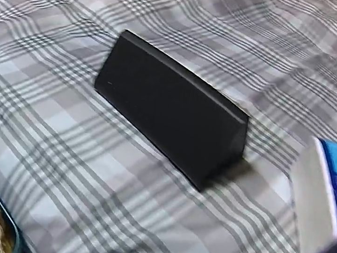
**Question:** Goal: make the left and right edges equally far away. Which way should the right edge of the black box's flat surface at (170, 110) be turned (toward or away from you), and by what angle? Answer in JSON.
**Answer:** {"turn": "away", "degrees": 34}

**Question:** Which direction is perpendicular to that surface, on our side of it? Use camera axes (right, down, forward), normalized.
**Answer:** [-0.56, -0.07, -0.82]

